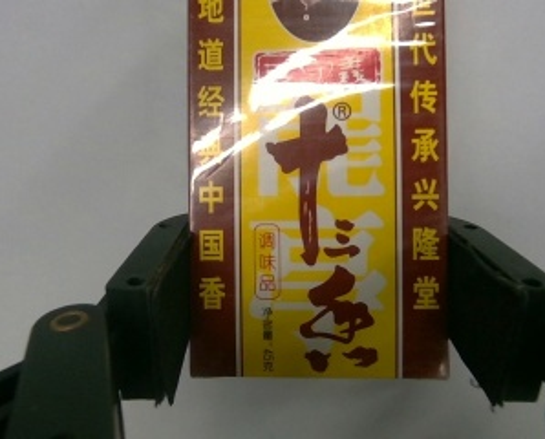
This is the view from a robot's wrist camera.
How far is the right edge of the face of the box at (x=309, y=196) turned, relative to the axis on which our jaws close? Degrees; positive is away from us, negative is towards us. -6
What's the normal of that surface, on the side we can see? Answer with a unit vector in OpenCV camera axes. x=-0.11, y=0.01, z=-0.99
